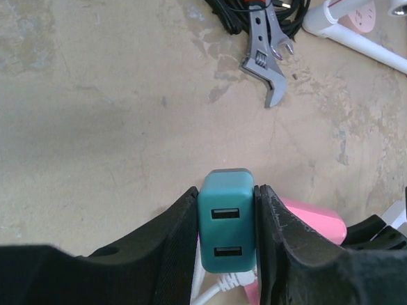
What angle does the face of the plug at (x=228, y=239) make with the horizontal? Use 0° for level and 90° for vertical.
41°
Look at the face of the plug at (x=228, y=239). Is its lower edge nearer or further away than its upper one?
Further away
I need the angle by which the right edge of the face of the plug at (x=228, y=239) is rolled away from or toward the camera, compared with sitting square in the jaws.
1° away
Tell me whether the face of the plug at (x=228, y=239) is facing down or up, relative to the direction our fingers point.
Up
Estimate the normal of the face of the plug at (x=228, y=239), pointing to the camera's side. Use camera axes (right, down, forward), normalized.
(-0.12, 0.28, -0.95)
